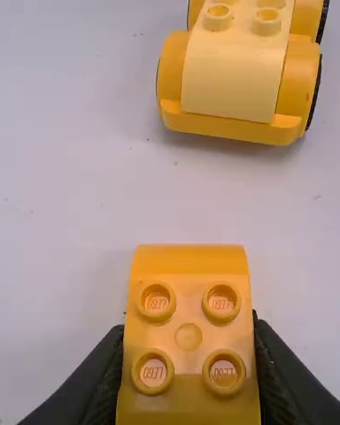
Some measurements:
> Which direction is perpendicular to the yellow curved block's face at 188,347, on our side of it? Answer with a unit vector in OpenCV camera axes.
x=-0.10, y=-0.44, z=-0.89
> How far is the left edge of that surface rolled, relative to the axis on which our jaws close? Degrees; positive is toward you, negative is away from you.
-3
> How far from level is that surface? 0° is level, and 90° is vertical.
4°
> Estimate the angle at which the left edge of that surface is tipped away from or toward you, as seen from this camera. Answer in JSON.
{"direction": "away", "degrees": 3}
